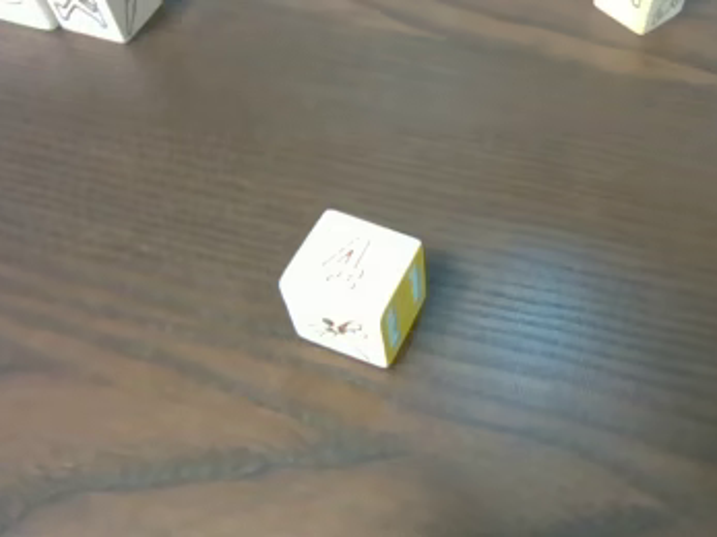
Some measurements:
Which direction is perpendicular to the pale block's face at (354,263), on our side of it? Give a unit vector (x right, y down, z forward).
[-0.15, -0.53, -0.83]

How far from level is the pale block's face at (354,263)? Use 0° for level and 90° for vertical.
4 deg.

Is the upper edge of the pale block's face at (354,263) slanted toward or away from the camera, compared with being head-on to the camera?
Away.

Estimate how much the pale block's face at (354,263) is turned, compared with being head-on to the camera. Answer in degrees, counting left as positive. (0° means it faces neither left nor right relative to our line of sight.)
10

